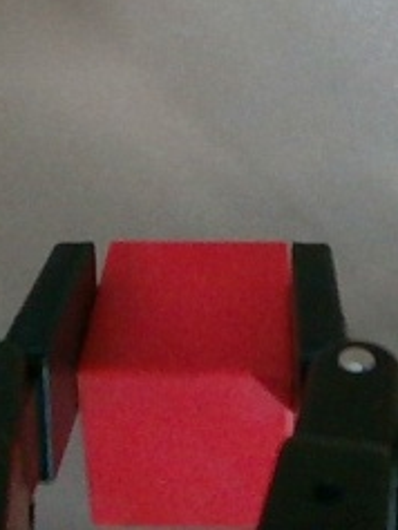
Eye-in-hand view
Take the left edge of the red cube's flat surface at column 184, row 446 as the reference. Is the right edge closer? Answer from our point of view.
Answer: Yes.
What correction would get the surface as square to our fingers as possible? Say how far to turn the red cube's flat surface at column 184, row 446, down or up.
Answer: Turn it 15° up.
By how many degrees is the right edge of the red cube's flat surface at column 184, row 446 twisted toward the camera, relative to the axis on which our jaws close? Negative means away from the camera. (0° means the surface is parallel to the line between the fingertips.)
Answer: 3
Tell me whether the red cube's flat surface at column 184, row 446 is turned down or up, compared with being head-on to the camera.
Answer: Down.
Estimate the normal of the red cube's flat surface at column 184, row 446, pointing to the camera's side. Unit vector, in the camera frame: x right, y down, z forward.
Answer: (-0.09, 0.60, -0.79)
